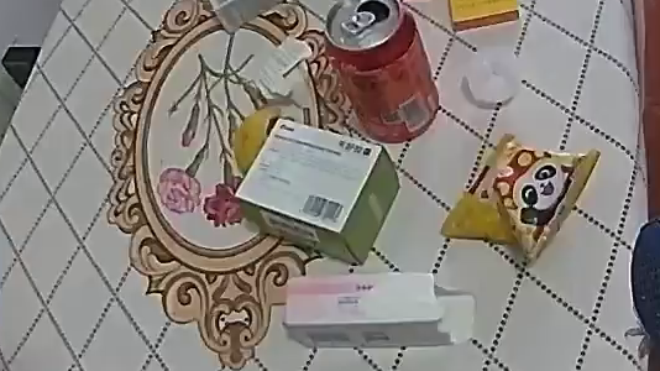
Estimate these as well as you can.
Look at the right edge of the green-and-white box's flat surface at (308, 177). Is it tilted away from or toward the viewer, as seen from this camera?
Toward.
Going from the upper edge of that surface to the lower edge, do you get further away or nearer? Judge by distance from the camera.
Nearer.
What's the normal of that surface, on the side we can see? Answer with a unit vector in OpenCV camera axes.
[-0.29, -0.45, -0.84]
